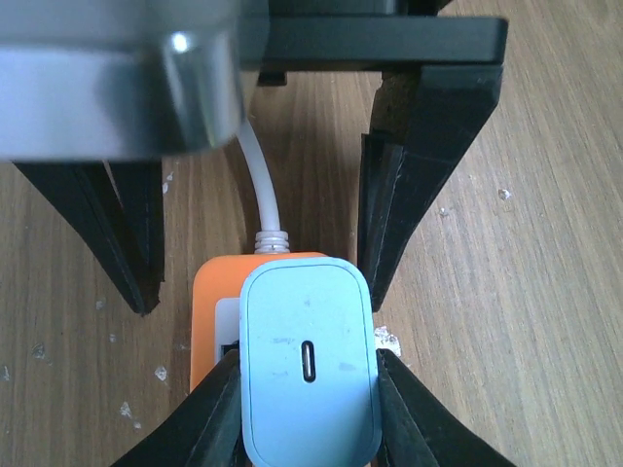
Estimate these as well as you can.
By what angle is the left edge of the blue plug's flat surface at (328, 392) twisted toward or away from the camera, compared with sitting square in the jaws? 2° toward.
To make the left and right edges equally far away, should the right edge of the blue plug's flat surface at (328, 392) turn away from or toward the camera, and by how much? Turn it 4° toward the camera.
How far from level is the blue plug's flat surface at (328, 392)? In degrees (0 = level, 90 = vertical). 3°.
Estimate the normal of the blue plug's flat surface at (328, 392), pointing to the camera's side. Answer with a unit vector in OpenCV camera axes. [0.02, -0.25, -0.97]
